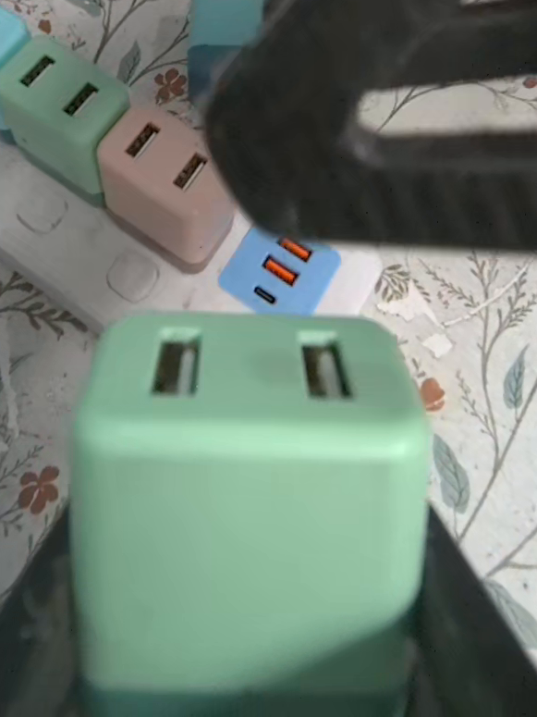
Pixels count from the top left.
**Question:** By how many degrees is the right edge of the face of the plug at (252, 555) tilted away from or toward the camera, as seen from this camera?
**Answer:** 4 degrees away from the camera

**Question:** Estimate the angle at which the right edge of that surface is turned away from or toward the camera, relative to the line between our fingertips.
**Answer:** 1 degree away from the camera

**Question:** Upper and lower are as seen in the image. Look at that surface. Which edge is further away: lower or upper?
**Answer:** the lower edge

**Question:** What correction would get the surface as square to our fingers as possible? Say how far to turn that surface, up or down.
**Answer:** turn it 17 degrees down

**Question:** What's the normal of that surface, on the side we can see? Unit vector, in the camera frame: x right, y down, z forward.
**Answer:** x=0.08, y=0.43, z=-0.90

